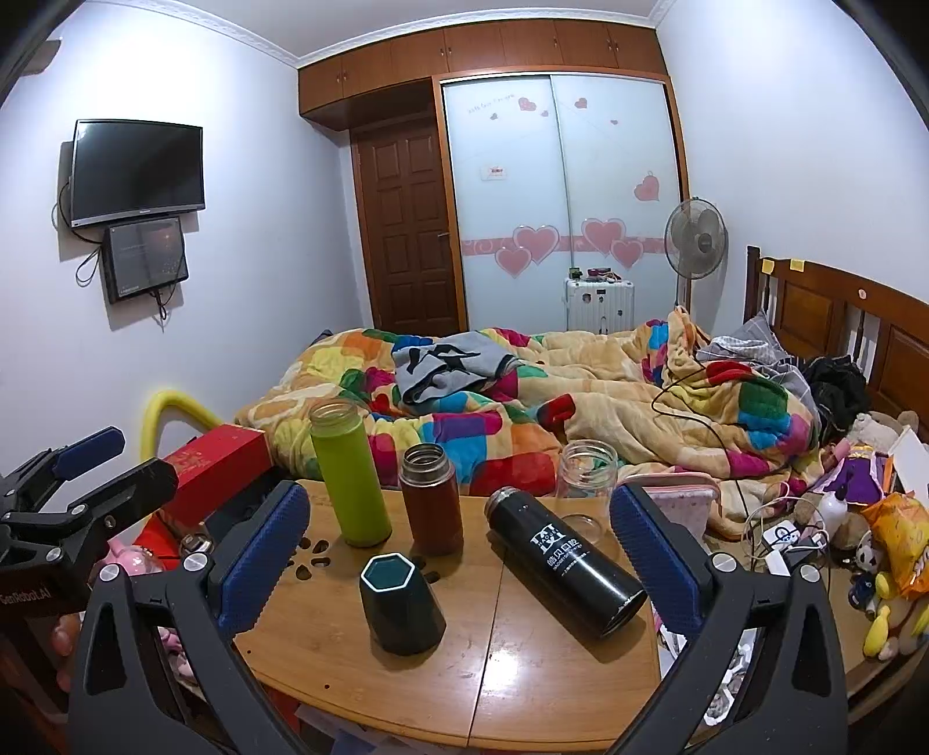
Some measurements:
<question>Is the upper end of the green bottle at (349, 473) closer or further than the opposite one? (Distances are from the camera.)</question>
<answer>Closer.</answer>
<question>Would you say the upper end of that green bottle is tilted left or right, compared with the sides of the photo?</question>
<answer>Left.</answer>
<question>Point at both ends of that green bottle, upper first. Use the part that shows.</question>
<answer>(330, 399) and (371, 546)</answer>
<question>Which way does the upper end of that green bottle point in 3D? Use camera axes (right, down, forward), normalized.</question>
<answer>[-0.09, -0.95, -0.31]</answer>
